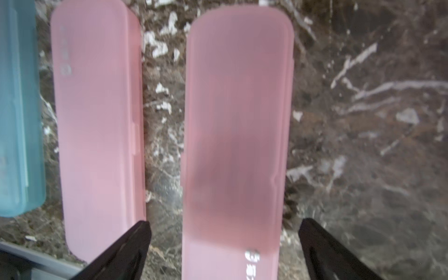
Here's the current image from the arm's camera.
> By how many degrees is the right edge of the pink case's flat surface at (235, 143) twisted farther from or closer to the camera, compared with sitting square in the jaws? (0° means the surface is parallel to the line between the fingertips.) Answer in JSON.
{"direction": "closer", "degrees": 8}
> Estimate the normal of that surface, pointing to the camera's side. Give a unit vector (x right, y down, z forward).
[-0.13, 0.06, -0.99]
